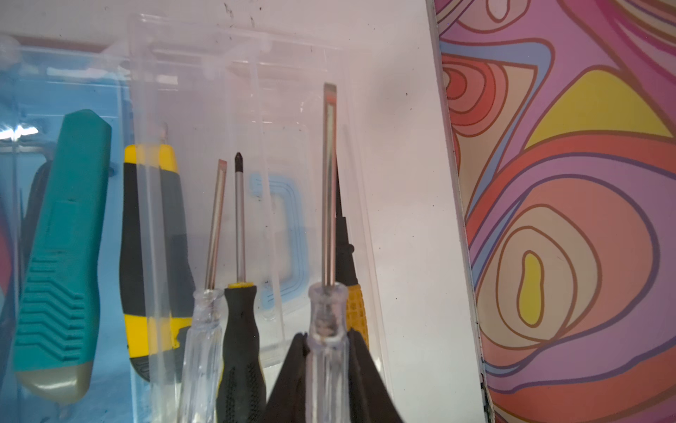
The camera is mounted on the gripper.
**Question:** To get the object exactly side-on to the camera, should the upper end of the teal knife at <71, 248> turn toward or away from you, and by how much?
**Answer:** Turn it toward me by 5 degrees.

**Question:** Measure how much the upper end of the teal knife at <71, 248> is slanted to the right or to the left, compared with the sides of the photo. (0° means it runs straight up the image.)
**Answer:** Right by 4 degrees.

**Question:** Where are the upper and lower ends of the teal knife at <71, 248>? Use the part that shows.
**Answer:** <81, 108> and <60, 406>

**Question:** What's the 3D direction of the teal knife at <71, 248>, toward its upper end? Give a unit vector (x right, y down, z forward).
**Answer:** x=-0.10, y=-0.98, z=0.15

